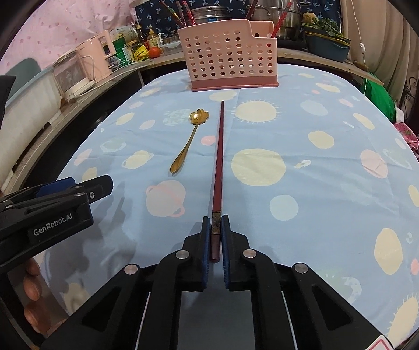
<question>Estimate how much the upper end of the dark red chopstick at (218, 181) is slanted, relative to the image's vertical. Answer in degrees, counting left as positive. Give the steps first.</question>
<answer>Ends: upper (222, 100); lower (213, 262)
Result: -3</answer>
